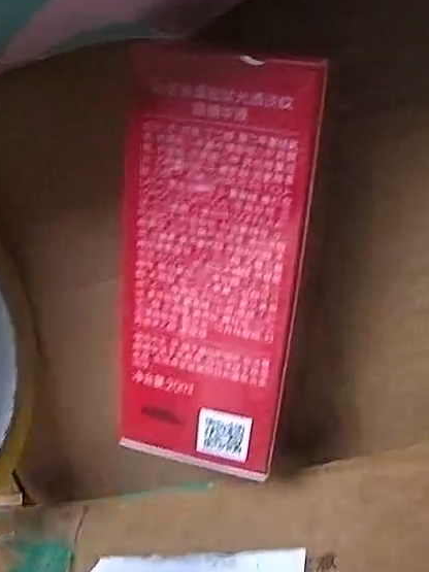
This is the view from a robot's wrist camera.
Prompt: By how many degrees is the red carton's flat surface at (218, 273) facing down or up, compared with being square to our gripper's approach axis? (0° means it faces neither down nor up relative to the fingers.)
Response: 6 deg down

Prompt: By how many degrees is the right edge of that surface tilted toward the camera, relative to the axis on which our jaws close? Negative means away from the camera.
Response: 17

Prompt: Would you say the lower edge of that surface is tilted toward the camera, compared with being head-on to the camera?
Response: No

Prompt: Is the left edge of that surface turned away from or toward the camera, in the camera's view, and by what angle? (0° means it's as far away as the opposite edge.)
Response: 18 deg away

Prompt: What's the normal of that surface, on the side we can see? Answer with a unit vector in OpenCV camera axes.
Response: x=-0.29, y=0.38, z=-0.88

